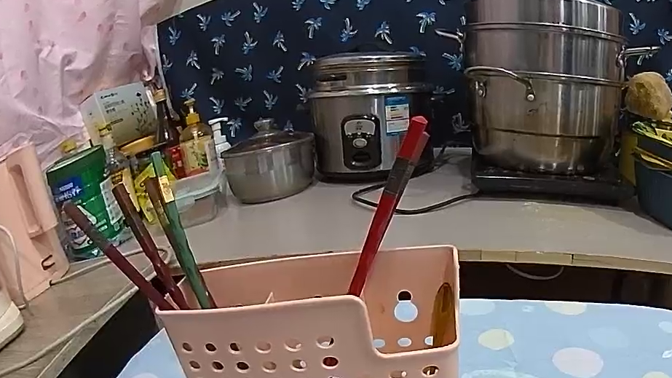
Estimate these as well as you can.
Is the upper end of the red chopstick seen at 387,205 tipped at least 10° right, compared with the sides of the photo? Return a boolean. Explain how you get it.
Ends: upper 425,117; lower 353,295
Result: True
